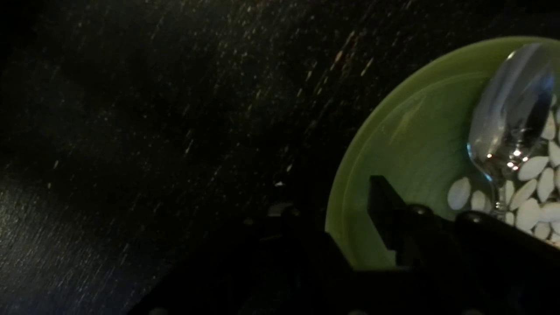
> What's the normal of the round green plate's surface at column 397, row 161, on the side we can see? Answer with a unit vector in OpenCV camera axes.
x=0.09, y=0.22, z=-0.97
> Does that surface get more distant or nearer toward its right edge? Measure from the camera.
More distant
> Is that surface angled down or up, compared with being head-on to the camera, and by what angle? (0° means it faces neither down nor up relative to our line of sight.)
Down by 14°
